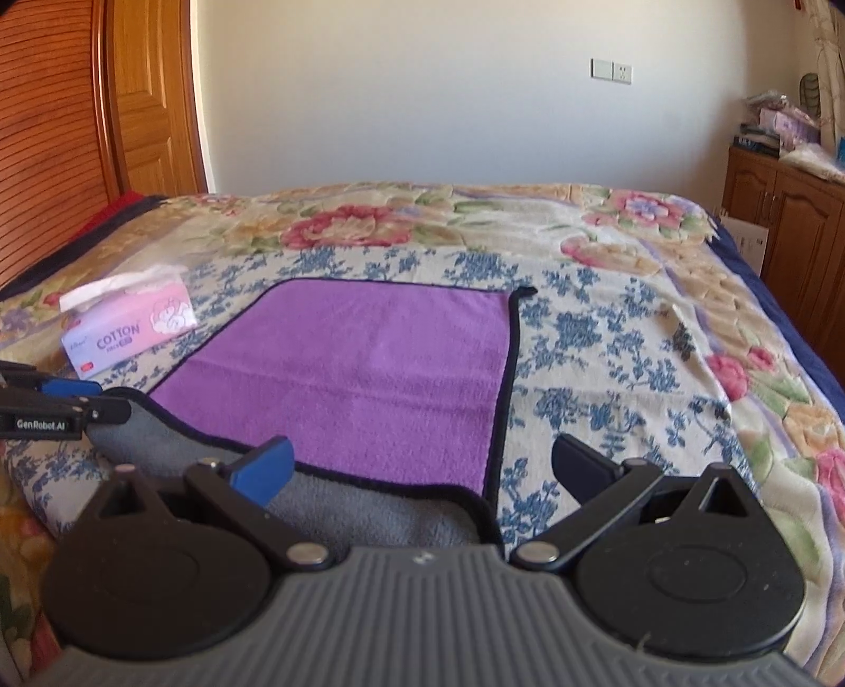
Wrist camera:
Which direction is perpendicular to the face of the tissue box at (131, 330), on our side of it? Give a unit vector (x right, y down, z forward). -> (0.64, 0.41, -0.65)
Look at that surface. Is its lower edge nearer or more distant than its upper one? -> more distant
